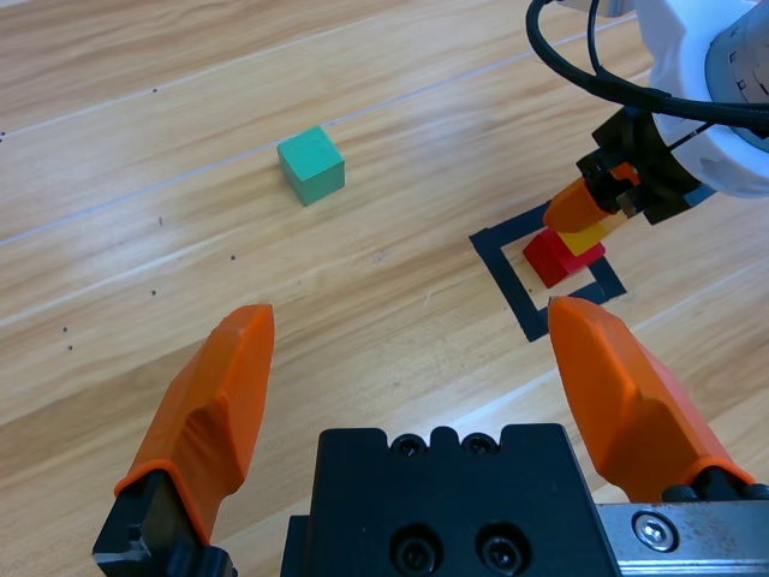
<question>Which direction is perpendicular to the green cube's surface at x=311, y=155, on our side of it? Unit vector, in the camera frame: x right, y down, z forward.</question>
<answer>(0.06, -0.30, -0.95)</answer>
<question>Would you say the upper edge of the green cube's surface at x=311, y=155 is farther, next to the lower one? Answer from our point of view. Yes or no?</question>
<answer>Yes.</answer>
